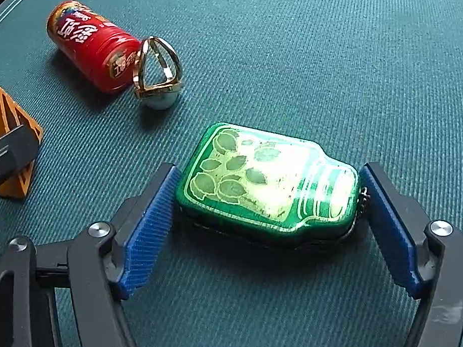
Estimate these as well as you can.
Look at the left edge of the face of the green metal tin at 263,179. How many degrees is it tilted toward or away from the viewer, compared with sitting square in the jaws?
away by 4°
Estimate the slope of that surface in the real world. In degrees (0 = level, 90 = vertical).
2°
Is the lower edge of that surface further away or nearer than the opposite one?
nearer
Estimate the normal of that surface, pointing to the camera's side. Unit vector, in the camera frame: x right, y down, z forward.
x=-0.18, y=-0.38, z=-0.91
